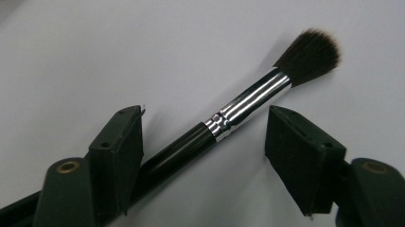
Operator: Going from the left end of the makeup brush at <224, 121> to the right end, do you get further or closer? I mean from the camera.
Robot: further
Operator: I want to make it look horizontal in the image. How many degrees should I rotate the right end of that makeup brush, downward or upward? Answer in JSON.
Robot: {"turn": "down", "degrees": 36}
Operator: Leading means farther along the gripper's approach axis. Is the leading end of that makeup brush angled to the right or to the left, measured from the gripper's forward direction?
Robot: right
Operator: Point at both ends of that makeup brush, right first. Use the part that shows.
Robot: <333, 40> and <126, 192>
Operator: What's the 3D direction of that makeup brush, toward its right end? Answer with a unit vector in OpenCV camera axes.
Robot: x=0.80, y=-0.58, z=0.19
